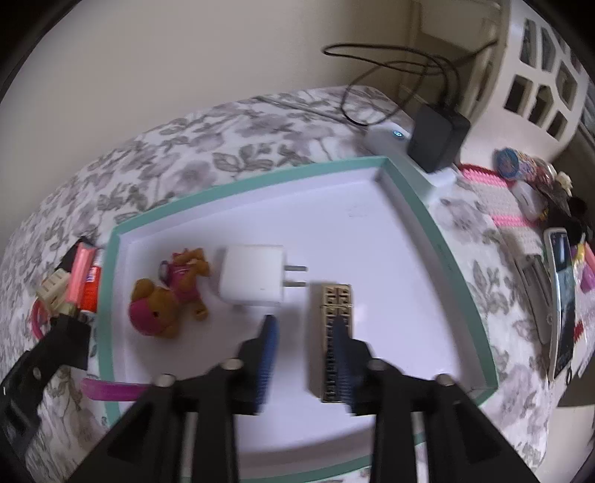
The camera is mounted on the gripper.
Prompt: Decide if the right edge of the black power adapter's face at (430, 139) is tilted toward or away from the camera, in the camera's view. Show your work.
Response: Normal (right, down, forward): [-0.87, 0.44, -0.21]
Result: toward the camera

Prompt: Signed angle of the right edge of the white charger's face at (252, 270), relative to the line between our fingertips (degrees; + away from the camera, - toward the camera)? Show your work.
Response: Normal (right, down, forward): [-0.03, -0.52, -0.85]
Line between the fingertips: [1.00, 0.00, -0.02]
Result: -1

